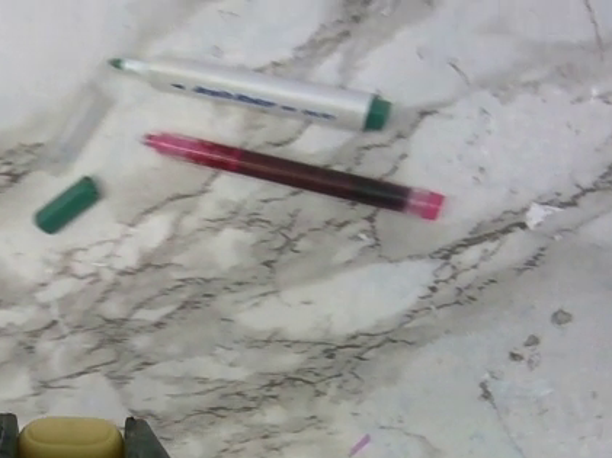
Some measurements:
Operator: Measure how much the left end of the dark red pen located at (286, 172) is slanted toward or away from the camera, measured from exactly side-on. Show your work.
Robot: Ends: left (144, 138); right (440, 209)
Axis, right to left (right, down, forward): [-0.95, -0.29, 0.12]
Result: away by 10°
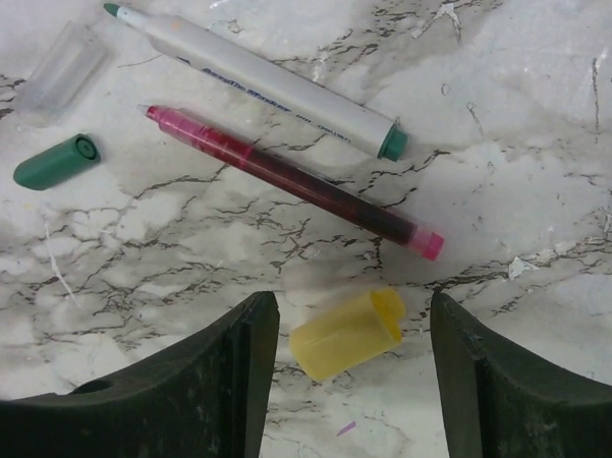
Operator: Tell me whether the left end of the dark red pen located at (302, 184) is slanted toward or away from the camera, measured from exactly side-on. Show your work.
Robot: Ends: left (145, 107); right (440, 252)
Axis, right to left (right, down, forward): [-0.89, -0.44, 0.12]
Result: away
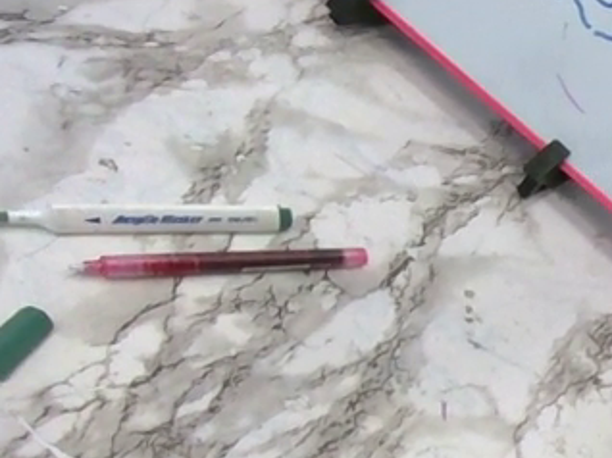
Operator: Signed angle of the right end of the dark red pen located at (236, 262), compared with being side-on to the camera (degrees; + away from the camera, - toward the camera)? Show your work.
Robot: Ends: right (367, 257); left (82, 267)
Axis, left to right (right, down, forward): [0.93, -0.06, 0.36]
Result: 18
